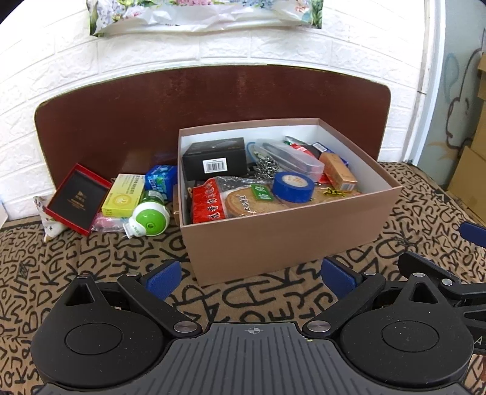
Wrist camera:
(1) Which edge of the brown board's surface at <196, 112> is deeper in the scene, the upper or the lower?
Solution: The lower edge
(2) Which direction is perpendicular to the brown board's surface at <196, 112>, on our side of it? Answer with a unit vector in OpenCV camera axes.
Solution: [0.23, 0.55, -0.80]
